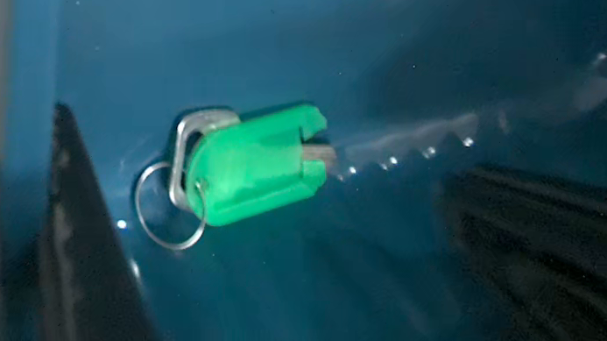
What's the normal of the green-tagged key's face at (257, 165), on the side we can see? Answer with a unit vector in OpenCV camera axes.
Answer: [0.61, 0.40, -0.68]
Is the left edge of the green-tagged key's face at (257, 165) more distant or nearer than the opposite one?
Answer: nearer
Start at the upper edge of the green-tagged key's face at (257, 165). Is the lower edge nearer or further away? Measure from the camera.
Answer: further away
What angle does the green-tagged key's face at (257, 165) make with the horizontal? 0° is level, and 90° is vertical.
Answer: 24°
